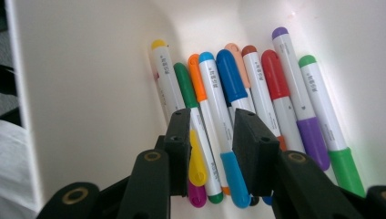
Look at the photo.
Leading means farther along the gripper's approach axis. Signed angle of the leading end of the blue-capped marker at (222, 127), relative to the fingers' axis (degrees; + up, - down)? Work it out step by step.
Ends: upper (204, 52); lower (241, 208)
Axis, lower to upper (right, down, forward): (-0.21, -0.97, 0.15)
Fingers: (-0.01, -0.31, 0.95)
Result: 63
